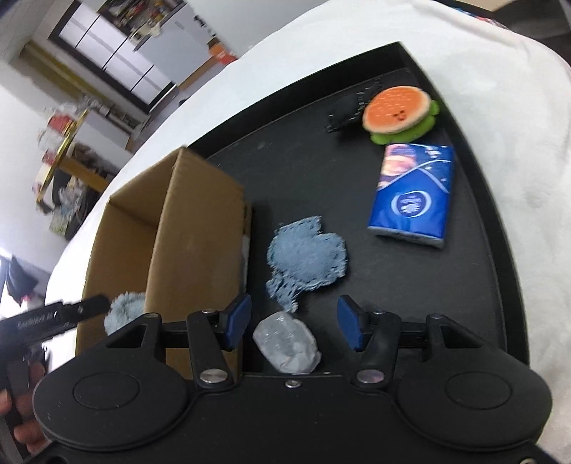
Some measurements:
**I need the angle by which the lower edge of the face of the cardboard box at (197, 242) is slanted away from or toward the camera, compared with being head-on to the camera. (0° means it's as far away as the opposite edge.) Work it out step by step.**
Normal (right, down, forward): [0.81, -0.26, -0.53]
Result: 17 deg toward

